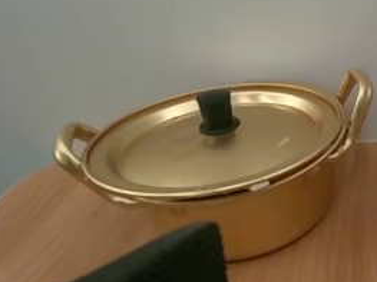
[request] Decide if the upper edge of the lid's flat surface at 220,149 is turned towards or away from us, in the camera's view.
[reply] Away
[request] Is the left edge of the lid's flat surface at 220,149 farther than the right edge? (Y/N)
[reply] Y
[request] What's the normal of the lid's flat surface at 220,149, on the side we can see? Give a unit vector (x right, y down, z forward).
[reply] x=-0.25, y=-0.87, z=-0.43
